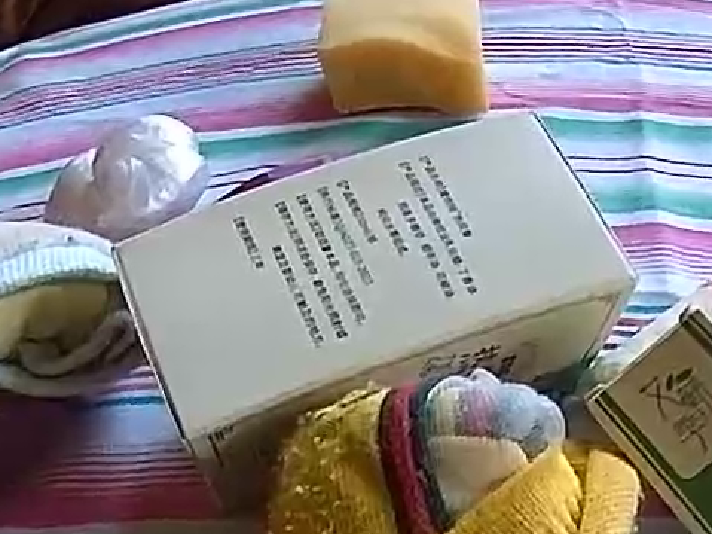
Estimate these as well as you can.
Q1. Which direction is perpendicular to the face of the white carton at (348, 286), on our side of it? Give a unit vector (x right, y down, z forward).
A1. x=-0.02, y=-0.55, z=-0.84

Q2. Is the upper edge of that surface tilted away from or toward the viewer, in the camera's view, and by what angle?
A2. 32° away

